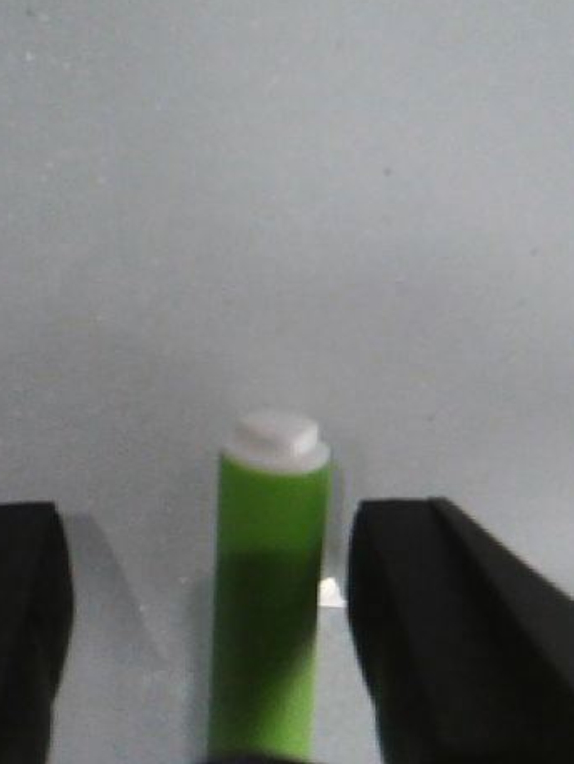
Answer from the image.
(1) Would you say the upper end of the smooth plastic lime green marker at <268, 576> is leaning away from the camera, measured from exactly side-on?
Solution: no
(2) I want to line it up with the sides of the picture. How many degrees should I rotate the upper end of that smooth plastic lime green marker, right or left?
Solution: turn it 3° left
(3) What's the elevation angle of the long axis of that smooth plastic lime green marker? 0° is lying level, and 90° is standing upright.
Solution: 3°
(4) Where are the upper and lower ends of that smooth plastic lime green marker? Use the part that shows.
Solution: <278, 411> and <257, 762>
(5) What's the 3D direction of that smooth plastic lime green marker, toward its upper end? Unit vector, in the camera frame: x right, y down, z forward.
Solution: [0.06, -0.96, -0.27]
